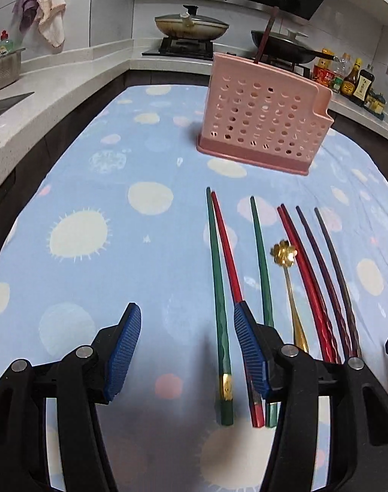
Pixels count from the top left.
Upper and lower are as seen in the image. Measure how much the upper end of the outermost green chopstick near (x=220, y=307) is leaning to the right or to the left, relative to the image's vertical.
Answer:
Left by 5 deg.
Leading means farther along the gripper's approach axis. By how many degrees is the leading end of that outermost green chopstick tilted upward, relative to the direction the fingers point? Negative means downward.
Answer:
38
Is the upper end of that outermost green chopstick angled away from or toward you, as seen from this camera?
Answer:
Away.
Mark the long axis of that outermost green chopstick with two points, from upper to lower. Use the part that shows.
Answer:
(x=207, y=187) and (x=226, y=425)
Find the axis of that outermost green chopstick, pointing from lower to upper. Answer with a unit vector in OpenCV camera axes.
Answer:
(-0.03, -0.80, 0.59)
